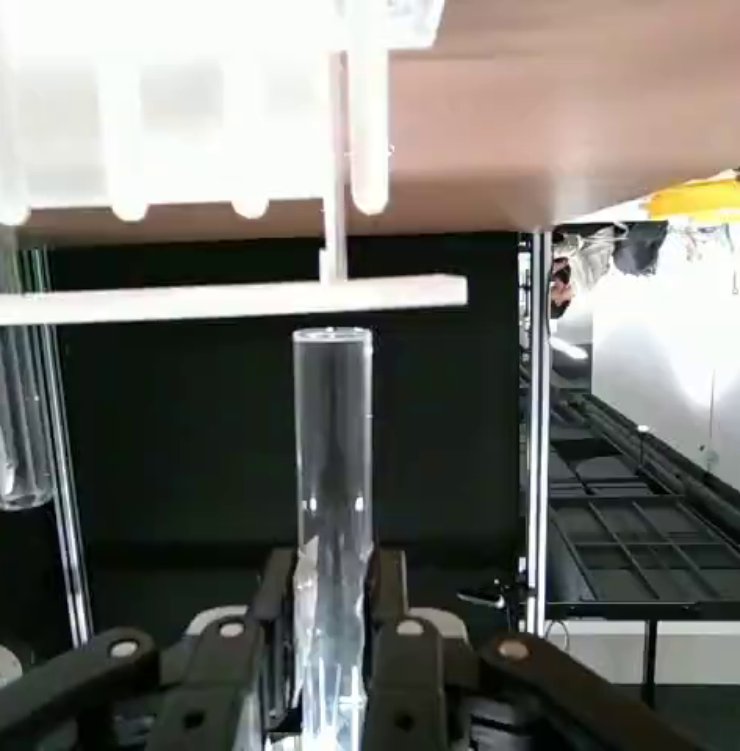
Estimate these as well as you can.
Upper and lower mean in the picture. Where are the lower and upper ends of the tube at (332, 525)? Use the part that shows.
(331, 750) and (333, 329)
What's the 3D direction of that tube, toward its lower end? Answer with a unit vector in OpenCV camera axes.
(-0.01, 1.00, 0.04)
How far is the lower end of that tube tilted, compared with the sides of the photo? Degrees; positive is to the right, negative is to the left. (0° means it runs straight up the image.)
0
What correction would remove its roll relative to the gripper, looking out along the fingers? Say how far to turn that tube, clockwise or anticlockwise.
turn it 1° anticlockwise
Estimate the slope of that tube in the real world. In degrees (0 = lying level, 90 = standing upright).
83°
